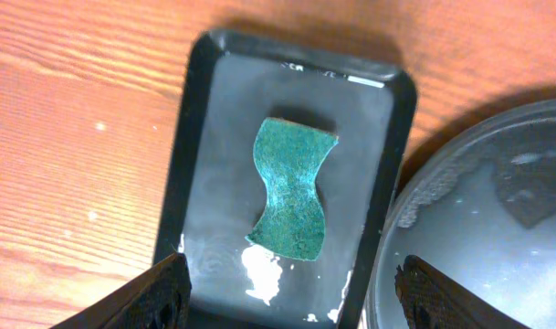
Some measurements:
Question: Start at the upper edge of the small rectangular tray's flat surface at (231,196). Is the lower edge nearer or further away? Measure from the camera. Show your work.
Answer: Normal (right, down, forward): x=-0.10, y=0.09, z=-0.99
Result: Further away

